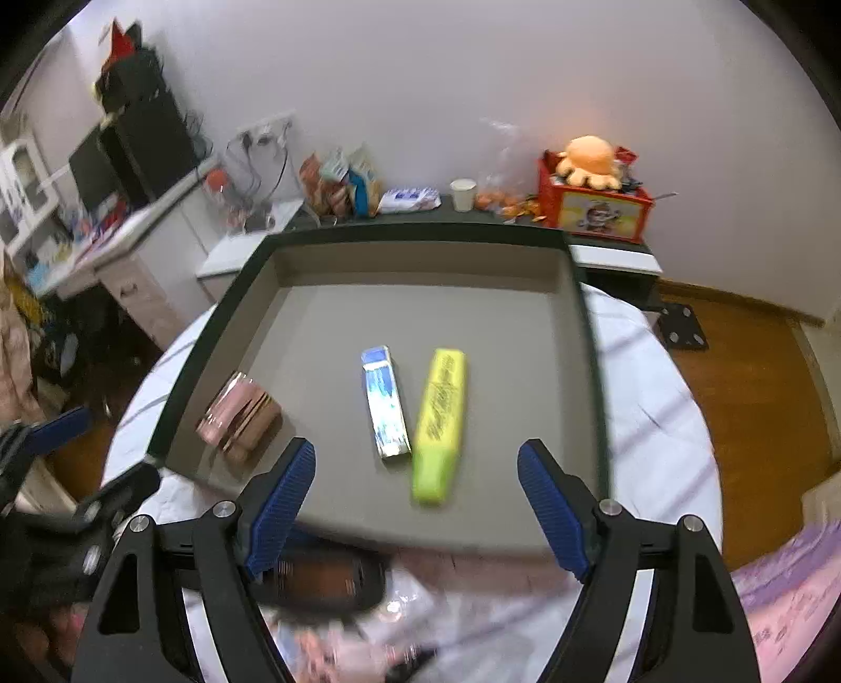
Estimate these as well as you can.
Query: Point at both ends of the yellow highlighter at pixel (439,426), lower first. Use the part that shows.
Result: (426,504) and (451,349)
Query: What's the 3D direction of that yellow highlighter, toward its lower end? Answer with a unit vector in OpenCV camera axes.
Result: x=-0.17, y=0.77, z=-0.61
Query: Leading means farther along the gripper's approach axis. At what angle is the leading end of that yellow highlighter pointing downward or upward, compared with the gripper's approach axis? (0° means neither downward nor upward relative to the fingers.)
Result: 40° up.
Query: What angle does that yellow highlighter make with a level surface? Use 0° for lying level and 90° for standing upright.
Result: 2°.
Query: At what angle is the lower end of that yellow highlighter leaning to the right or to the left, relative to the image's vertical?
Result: 9° left.
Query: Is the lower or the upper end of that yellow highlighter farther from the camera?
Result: Upper.
